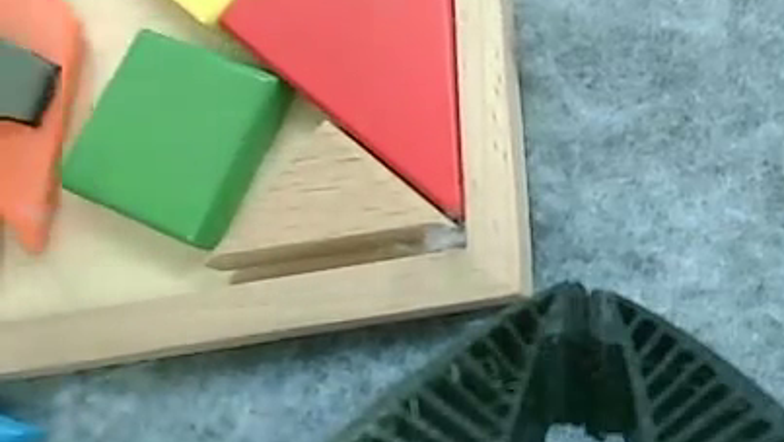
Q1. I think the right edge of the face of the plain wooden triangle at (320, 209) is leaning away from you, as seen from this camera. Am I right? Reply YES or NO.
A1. NO

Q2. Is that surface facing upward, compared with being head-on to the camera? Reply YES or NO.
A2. YES

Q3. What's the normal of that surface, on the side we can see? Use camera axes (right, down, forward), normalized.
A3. [-0.45, -0.21, -0.87]

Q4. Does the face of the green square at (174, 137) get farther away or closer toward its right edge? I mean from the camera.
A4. Closer.

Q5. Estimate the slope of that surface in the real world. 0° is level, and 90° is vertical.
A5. 1°.

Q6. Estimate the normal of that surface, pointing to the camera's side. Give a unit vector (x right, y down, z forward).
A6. [-0.44, -0.20, -0.87]

